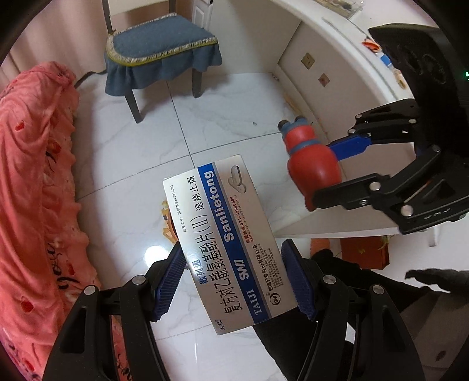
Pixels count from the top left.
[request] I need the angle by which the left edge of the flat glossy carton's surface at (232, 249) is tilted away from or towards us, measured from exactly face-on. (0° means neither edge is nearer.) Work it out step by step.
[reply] Normal (right, down, forward): (0.06, -0.29, -0.95)
Result: towards by 3 degrees
